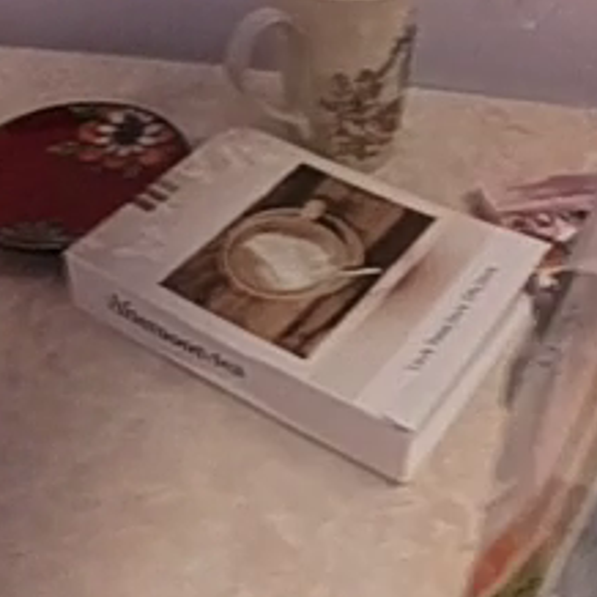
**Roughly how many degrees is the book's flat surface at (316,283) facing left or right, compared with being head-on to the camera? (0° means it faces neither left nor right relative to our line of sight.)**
0°.

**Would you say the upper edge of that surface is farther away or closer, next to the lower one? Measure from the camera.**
Farther away.

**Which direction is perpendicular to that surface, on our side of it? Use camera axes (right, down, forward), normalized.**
(-0.01, -0.72, -0.69)

